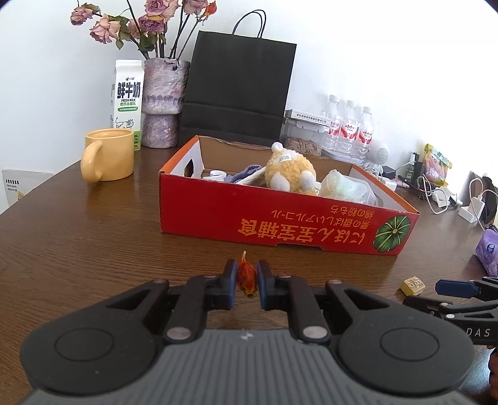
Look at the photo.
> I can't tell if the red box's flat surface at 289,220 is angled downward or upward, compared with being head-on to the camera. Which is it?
Downward.
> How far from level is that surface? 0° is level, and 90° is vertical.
86°.
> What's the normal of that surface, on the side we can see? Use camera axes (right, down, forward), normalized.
x=0.03, y=0.49, z=-0.87
